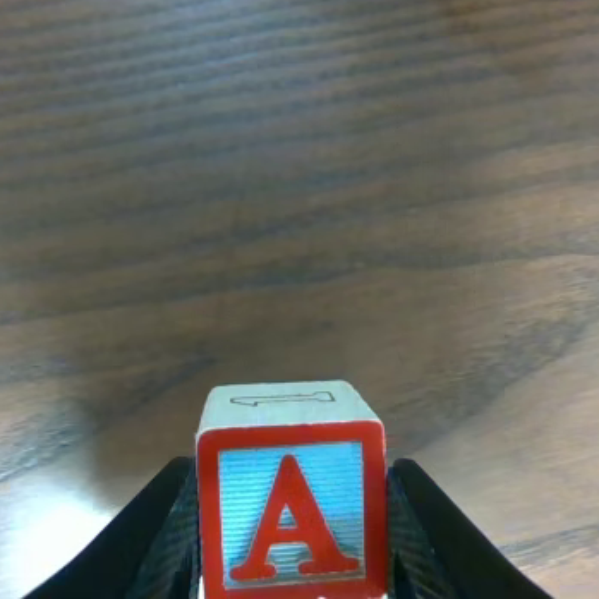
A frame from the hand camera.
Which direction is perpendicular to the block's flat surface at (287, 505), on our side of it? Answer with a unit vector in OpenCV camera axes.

(0.13, -0.05, -0.99)

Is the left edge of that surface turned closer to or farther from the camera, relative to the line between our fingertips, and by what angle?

6 deg closer to the camera

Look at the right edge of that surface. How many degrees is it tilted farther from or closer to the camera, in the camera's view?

6 deg farther from the camera

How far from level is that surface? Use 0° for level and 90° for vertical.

7 deg

